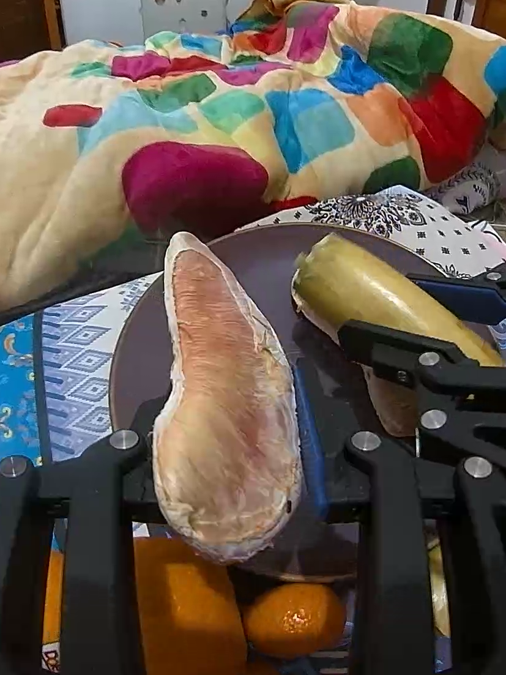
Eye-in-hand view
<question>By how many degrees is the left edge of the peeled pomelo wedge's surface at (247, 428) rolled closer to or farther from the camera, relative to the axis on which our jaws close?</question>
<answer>closer to the camera by 27°</answer>
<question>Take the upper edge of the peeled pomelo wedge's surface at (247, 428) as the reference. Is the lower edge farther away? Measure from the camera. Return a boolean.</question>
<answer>false</answer>
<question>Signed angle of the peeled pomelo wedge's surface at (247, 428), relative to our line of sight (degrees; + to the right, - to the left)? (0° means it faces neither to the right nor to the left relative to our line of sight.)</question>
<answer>30</answer>
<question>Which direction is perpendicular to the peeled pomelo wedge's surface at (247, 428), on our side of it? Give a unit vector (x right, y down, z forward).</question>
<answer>x=0.47, y=-0.58, z=-0.66</answer>
